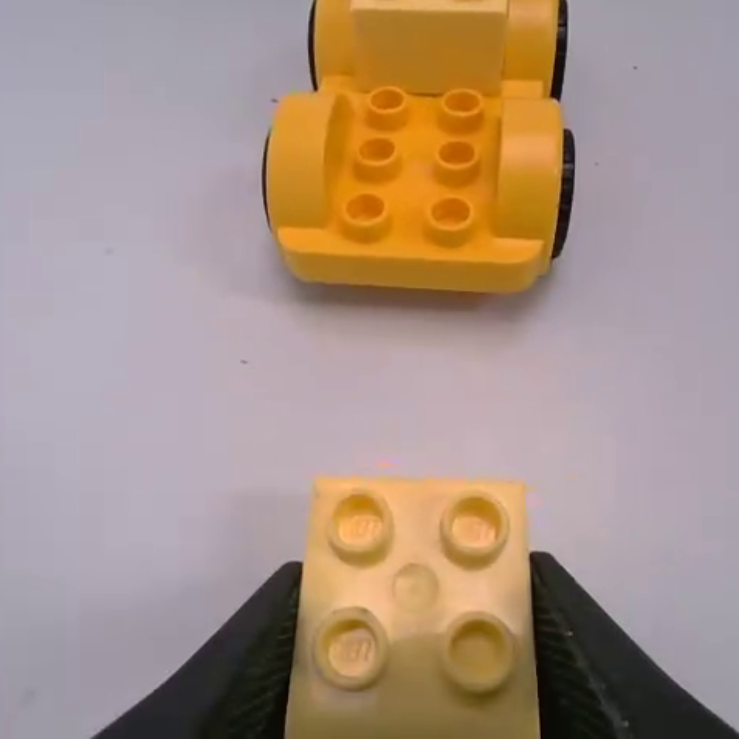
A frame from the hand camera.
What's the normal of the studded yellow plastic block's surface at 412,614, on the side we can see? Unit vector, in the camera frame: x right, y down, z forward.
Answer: x=-0.10, y=-0.52, z=-0.85
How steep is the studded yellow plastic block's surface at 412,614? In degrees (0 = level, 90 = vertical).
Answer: 2°.
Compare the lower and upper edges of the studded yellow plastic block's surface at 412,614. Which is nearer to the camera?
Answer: The lower edge.
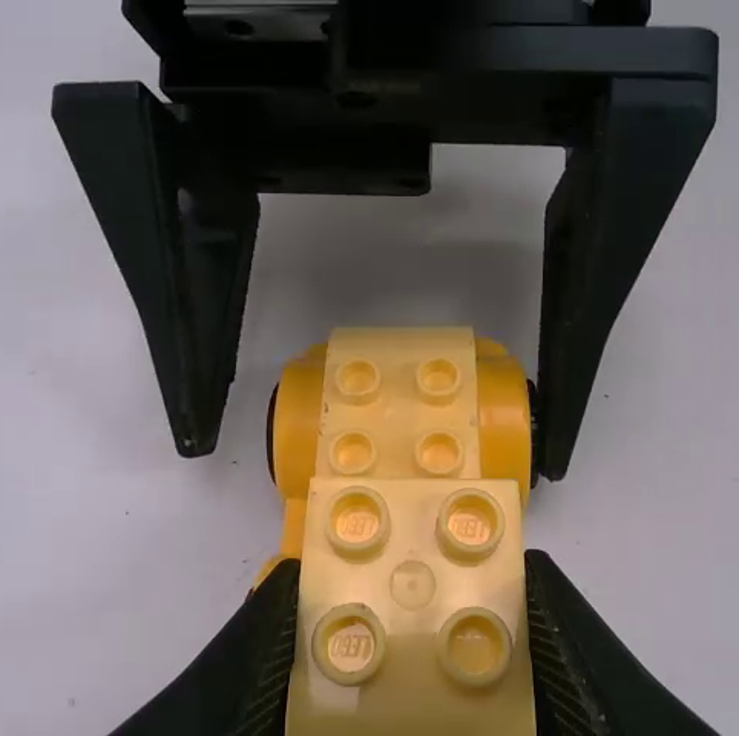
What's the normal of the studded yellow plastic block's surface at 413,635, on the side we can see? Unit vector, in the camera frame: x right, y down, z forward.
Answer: x=-0.14, y=-0.62, z=-0.77
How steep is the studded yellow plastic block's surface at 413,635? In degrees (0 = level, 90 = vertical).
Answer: 9°.
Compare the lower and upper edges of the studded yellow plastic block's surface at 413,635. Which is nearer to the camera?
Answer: The lower edge.
